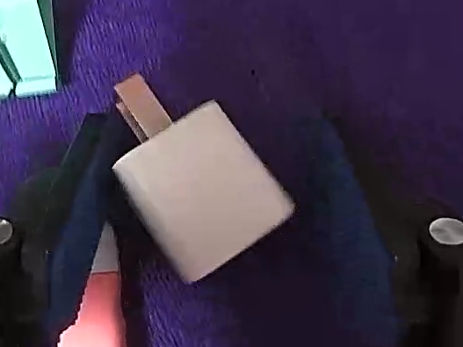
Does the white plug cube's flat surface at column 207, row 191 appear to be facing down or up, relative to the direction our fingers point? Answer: up
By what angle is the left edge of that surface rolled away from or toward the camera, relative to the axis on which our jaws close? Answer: 0 degrees
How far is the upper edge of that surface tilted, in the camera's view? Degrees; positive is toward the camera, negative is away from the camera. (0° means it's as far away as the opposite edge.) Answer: 2
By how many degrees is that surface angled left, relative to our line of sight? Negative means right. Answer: 0
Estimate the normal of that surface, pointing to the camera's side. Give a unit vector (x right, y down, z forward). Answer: (0.04, 0.00, -1.00)
